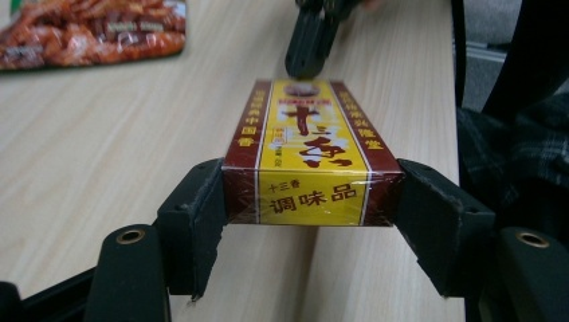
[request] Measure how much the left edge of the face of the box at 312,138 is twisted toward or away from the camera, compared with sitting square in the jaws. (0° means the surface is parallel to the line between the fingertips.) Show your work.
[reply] Normal (right, down, forward): x=0.01, y=-0.83, z=-0.55
Line between the fingertips: x=1.00, y=0.01, z=0.00
Result: 1° toward.
